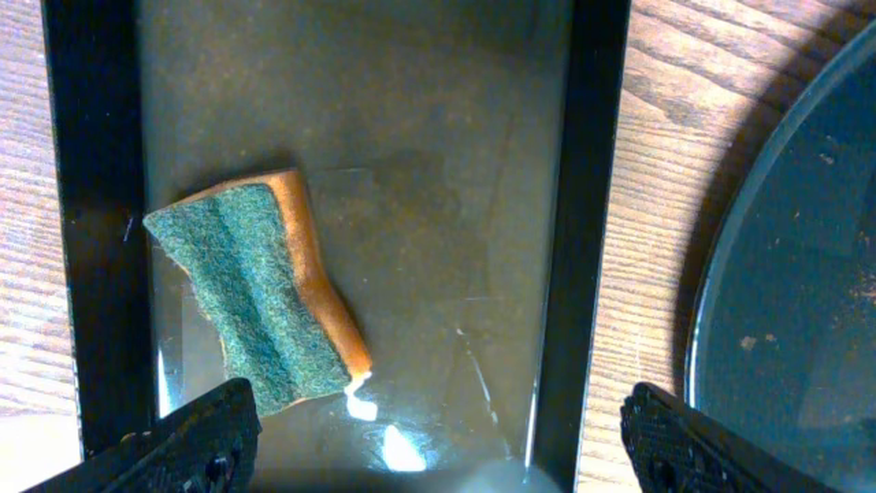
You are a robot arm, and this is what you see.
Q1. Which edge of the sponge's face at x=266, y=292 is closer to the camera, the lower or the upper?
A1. The upper edge

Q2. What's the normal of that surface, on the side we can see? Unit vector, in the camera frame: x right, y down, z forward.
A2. (0.12, 0.15, -0.98)

